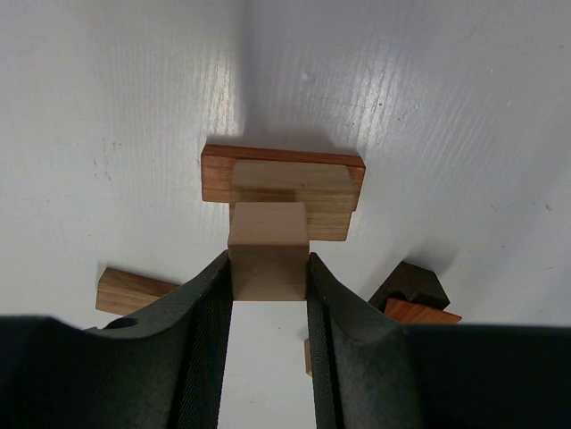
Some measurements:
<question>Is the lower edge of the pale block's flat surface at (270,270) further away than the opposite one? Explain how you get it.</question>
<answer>Normal (right, down, forward): [0.01, 0.55, -0.83]
Result: yes</answer>
